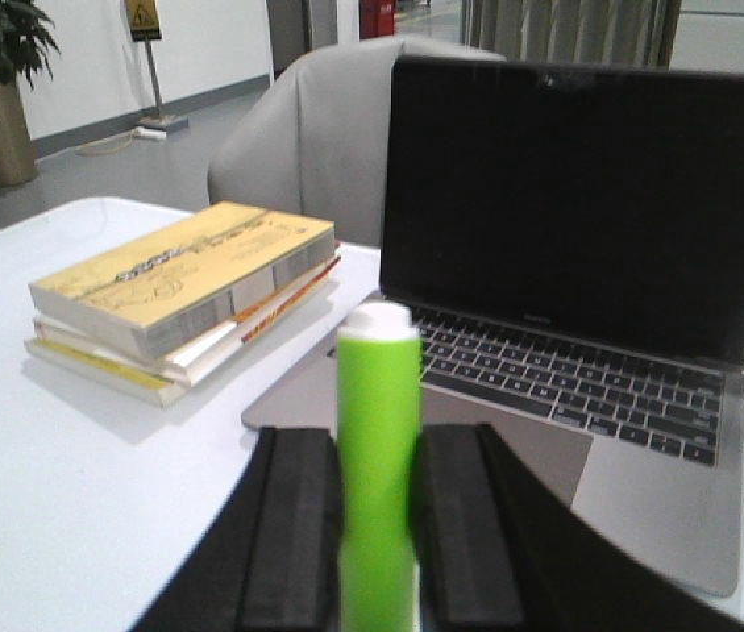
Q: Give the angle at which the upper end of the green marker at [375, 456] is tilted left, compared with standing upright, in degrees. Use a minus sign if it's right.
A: -2
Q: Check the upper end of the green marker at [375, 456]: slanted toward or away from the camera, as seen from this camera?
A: toward
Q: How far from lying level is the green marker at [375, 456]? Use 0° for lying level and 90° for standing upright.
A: 67°
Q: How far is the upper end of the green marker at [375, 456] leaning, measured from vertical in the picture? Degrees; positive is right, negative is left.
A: -1
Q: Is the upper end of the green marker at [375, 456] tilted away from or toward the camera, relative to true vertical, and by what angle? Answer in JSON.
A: {"direction": "away", "degrees": 23}
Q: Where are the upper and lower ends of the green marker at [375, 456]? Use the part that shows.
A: [373, 302] and [379, 631]
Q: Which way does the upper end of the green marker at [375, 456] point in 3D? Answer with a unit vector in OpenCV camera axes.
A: (-0.02, -0.99, -0.15)
